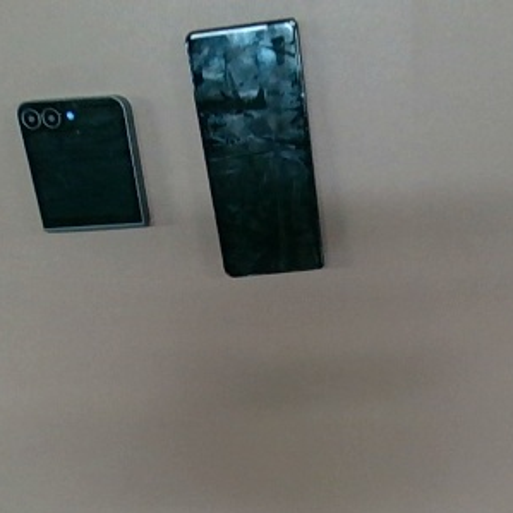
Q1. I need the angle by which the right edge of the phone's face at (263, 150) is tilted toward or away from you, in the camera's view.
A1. 7° toward me

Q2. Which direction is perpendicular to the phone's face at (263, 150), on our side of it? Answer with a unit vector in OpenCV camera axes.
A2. (-0.13, 0.21, -0.97)

